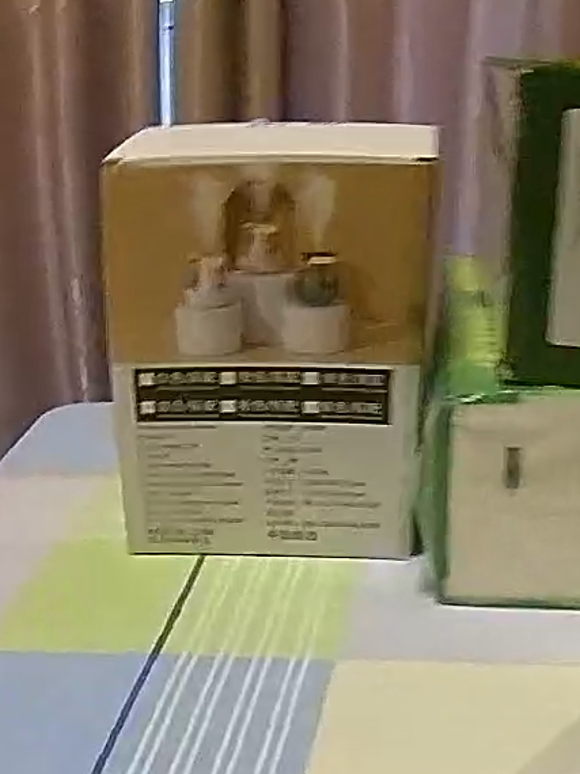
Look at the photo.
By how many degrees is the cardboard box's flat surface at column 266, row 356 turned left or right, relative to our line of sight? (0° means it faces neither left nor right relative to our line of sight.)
left by 9 degrees
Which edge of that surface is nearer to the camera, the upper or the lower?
the upper edge
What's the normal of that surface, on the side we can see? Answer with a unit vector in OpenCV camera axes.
x=-0.13, y=0.31, z=-0.94
